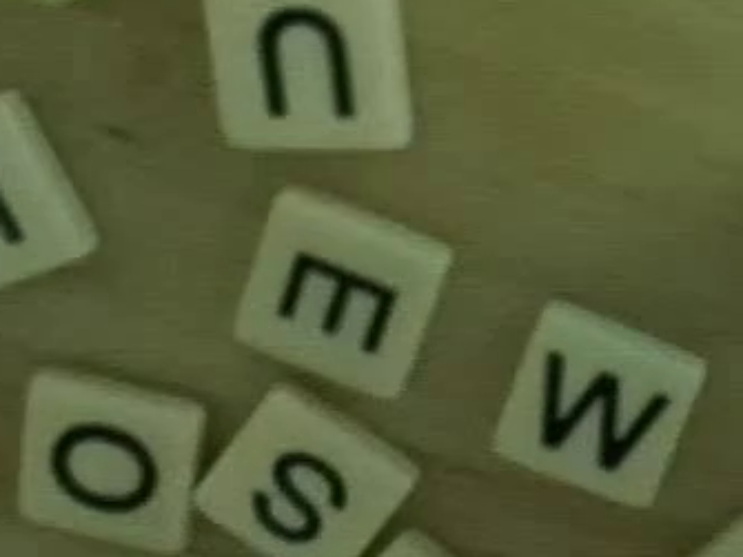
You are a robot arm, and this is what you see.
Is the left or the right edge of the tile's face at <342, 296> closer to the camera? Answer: the right edge
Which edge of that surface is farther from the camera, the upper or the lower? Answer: the lower edge
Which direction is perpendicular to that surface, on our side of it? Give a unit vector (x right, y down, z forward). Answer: [-0.34, 0.35, -0.87]
